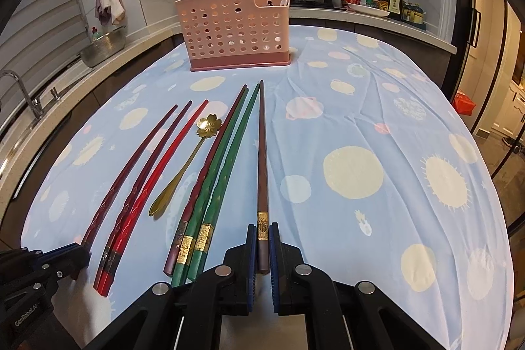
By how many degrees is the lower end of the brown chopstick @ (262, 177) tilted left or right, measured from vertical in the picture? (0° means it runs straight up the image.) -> 1° right
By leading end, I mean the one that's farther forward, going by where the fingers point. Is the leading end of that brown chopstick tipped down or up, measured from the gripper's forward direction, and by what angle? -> 37° up
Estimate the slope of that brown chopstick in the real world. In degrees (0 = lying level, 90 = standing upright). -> 1°
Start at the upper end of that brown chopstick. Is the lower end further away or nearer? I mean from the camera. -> Nearer
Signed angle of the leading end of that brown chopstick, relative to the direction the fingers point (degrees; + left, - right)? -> 1
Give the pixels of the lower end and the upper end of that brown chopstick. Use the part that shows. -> (263, 274) and (261, 80)
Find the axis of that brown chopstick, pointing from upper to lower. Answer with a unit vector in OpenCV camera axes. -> [0.01, 0.76, -0.65]
